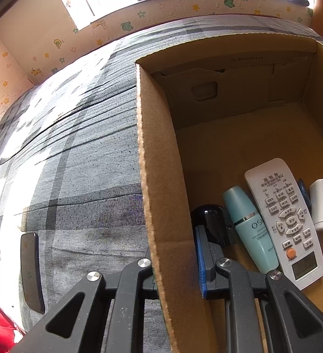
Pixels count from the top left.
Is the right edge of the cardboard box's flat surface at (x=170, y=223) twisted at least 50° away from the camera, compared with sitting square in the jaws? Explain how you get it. Normal (right, down, forward): [0.80, -0.35, -0.48]
Line between the fingertips: [0.99, 0.00, -0.11]
Result: Yes.
